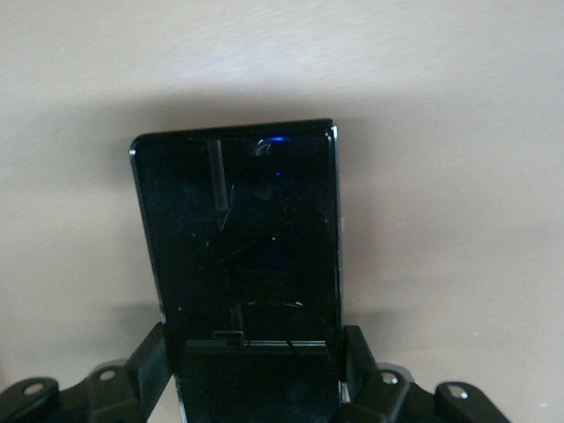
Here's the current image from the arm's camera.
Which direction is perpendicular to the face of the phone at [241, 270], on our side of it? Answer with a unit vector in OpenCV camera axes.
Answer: x=-0.05, y=0.30, z=-0.95
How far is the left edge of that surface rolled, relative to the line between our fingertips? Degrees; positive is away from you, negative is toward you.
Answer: 3
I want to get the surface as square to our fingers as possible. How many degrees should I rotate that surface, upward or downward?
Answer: turn it up by 11°
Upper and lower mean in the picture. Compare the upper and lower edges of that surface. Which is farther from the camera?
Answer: lower
